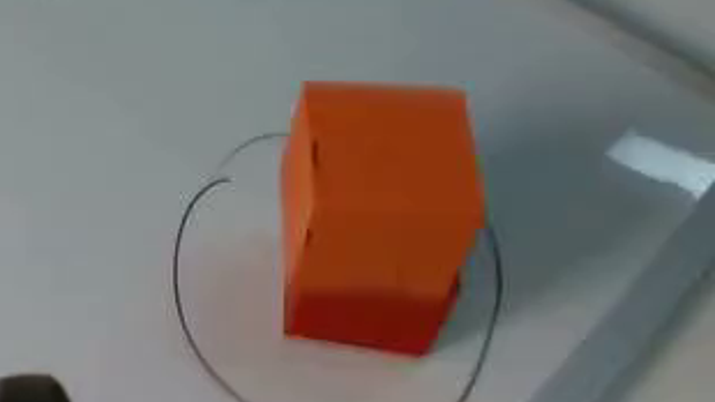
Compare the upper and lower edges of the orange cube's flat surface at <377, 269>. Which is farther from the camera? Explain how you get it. Normal (right, down, forward): [-0.02, 0.85, -0.53]
Result: The lower edge.
